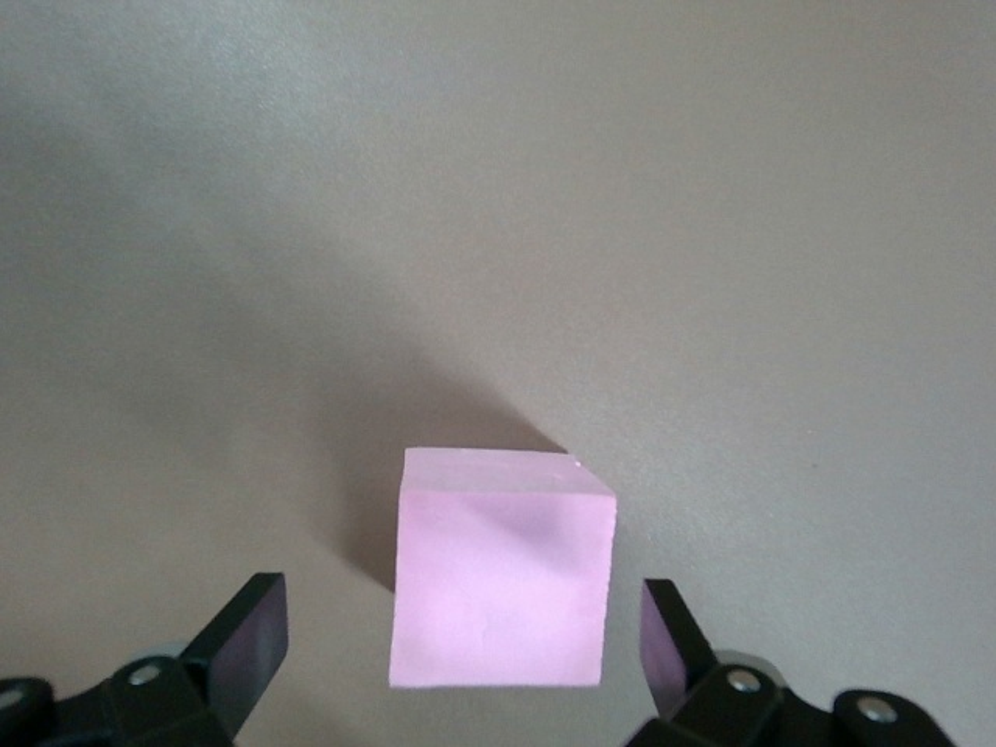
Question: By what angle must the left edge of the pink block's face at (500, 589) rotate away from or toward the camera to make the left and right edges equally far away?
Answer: turn it 4° away from the camera

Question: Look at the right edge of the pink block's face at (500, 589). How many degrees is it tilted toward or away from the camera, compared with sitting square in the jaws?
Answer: 4° away

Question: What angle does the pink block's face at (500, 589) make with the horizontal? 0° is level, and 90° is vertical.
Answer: 3°

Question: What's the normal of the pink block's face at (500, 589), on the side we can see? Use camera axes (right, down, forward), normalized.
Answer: x=0.06, y=0.07, z=-1.00

